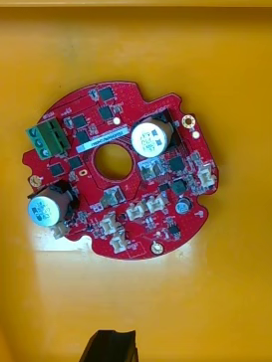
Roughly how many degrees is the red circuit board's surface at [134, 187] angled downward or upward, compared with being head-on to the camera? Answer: down by 23 deg
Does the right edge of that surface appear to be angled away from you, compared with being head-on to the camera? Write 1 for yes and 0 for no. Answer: 0
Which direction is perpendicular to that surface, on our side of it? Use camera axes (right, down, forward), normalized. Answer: x=-0.27, y=0.36, z=-0.89
